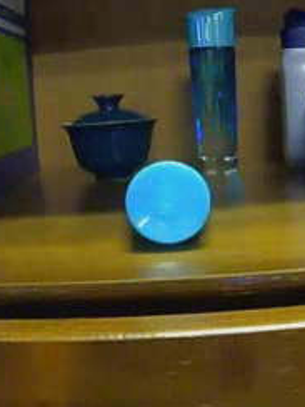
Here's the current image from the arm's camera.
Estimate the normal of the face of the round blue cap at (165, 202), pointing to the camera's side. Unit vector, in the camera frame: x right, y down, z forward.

x=0.01, y=-0.06, z=-1.00

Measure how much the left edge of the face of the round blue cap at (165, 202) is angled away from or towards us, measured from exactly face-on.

towards us by 2°

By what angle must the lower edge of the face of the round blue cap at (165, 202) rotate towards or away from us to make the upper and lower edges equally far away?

turn it away from us by 4°

